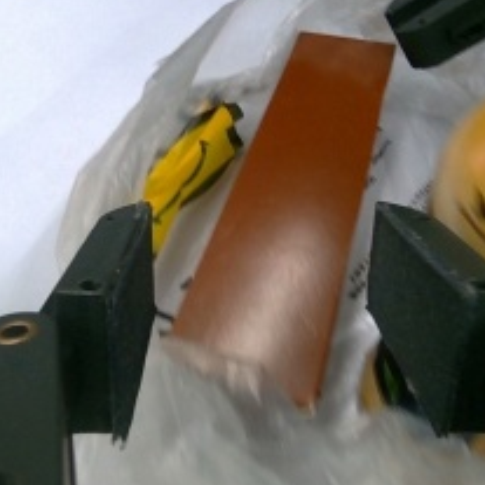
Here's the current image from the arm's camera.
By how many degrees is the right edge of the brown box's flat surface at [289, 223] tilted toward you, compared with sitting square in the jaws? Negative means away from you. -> 6
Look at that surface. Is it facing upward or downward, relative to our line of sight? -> Up.
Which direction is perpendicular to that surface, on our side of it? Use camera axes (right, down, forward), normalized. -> (-0.05, -0.57, -0.82)
